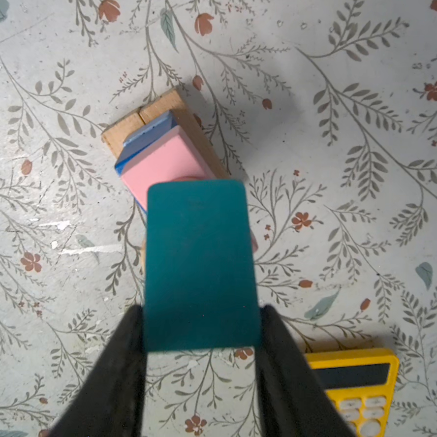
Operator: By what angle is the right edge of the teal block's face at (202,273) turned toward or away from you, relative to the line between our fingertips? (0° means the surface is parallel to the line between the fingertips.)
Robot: 3 deg away.
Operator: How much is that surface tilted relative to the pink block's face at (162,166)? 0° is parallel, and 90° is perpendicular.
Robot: 42 deg.
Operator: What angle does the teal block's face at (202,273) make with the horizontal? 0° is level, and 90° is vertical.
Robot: 42 deg.
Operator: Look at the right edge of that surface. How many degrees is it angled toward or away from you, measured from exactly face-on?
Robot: 3 deg away.
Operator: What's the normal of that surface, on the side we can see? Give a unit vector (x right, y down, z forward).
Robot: [0.09, -0.24, -0.97]
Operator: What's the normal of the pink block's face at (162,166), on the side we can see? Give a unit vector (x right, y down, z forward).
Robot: [0.11, 0.47, -0.88]
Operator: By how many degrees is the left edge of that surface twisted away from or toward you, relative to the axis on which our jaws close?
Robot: 3 deg toward.
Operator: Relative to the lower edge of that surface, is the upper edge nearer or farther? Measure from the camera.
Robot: Nearer.
